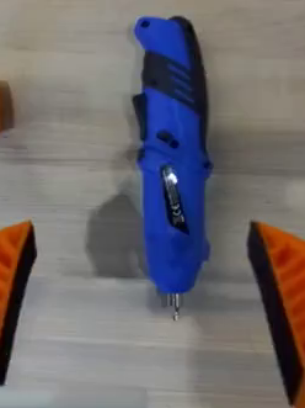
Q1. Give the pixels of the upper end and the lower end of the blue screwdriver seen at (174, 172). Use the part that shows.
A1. (173, 16) and (176, 319)

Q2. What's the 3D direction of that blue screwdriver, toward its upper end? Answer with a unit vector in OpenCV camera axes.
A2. x=-0.01, y=-1.00, z=-0.02

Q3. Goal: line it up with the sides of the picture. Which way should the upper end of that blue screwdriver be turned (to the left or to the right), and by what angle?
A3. turn it 1 deg right

